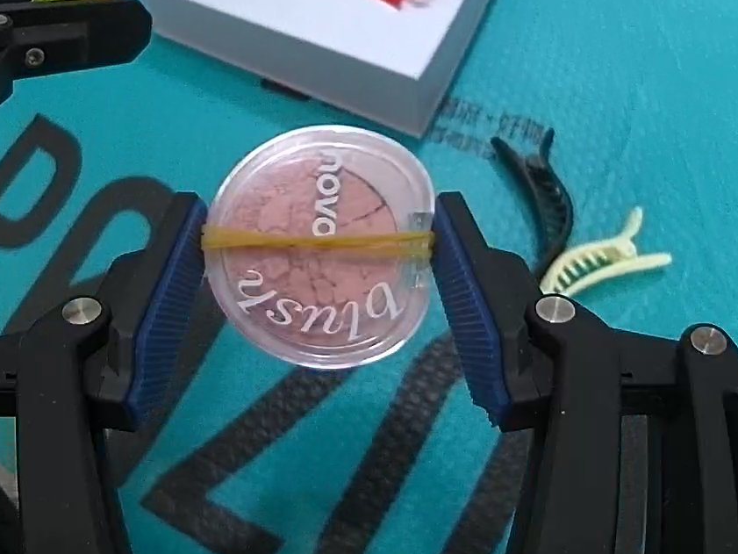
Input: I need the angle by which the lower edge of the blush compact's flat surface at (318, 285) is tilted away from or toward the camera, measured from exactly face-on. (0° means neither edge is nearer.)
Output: 6° toward
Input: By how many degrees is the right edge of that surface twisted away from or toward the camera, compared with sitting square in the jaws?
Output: 2° toward
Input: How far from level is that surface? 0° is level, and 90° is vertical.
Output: 11°
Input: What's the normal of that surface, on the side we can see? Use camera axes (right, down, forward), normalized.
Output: [0.05, -0.12, -0.99]
